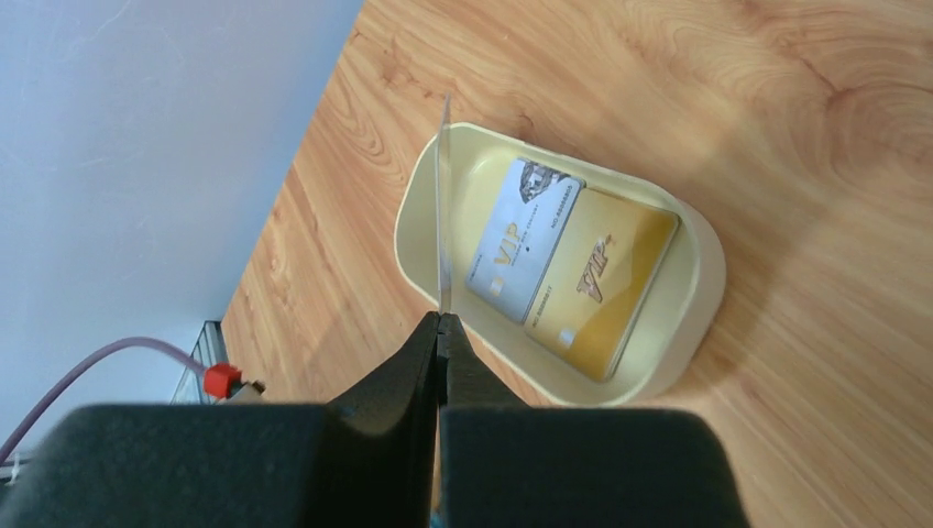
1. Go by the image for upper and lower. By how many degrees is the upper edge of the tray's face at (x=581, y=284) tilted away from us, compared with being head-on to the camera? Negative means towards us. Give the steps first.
Normal (right, down, forward): (-0.69, -0.10, -0.72)
Result: 5
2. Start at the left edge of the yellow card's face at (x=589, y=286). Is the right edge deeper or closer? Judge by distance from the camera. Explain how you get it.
Normal (right, down, forward): (-0.71, -0.11, -0.69)
Result: closer
